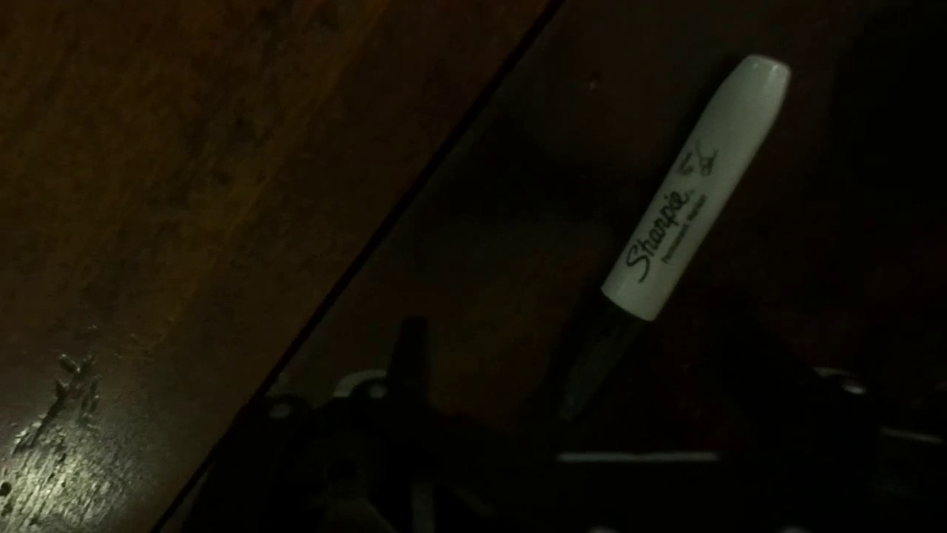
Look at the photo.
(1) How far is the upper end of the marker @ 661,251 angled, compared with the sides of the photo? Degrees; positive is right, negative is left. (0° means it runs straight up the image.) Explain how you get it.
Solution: Ends: upper 773,59; lower 563,418
Result: 30
